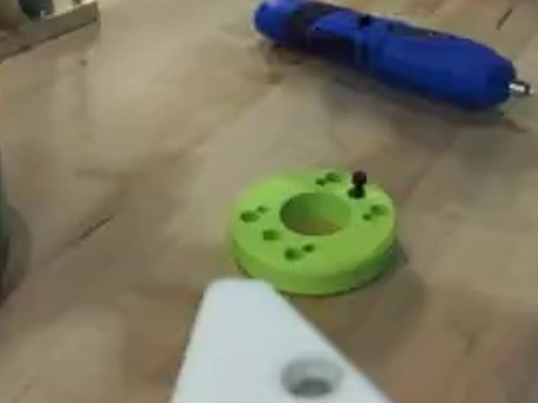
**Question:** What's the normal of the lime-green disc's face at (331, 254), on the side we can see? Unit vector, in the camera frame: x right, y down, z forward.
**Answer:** [-0.03, -0.78, -0.62]

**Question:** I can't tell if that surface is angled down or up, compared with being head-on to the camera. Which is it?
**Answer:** up

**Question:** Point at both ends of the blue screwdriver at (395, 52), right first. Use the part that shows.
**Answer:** (529, 96) and (257, 7)

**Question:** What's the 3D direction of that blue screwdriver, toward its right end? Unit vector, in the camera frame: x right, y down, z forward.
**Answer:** [0.78, 0.35, -0.52]

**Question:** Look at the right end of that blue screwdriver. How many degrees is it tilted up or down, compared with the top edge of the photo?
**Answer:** 18 degrees down

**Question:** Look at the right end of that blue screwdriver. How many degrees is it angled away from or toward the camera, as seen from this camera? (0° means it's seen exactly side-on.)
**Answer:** 27 degrees toward

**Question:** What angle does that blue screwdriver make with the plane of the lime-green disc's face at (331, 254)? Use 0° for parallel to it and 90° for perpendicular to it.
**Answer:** 1 degree

